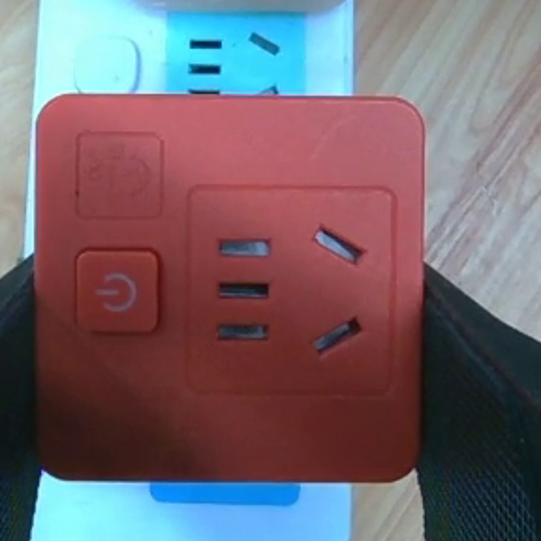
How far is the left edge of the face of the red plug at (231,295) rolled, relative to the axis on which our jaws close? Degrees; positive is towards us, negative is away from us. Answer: 1
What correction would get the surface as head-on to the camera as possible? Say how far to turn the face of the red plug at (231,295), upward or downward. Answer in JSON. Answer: {"turn": "up", "degrees": 5}
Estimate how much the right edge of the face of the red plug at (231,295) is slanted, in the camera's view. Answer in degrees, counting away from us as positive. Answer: 0
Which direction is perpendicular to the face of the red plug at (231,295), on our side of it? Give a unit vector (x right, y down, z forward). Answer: [0.05, 0.06, -1.00]
